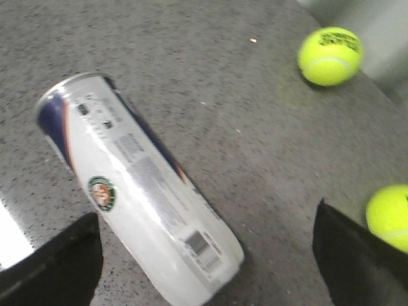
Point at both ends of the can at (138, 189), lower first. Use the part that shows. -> (216, 292) and (56, 84)
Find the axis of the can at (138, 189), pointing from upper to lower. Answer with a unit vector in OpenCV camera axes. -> x=0.63, y=0.77, z=-0.12
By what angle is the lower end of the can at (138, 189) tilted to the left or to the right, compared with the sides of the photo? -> right by 38 deg
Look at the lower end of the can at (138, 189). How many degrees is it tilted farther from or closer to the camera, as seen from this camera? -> closer by 11 deg
